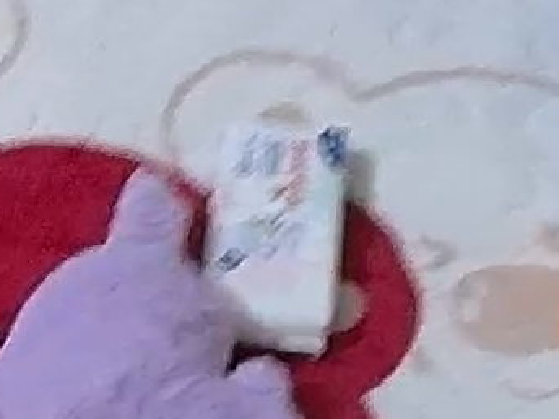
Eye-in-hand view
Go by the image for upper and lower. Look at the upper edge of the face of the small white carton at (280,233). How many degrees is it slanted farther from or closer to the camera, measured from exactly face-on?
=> Farther by 30 degrees.
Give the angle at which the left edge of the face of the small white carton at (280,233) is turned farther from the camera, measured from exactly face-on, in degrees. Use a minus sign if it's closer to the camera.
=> -4
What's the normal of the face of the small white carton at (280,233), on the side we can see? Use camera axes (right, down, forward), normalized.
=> (0.06, -0.51, -0.86)
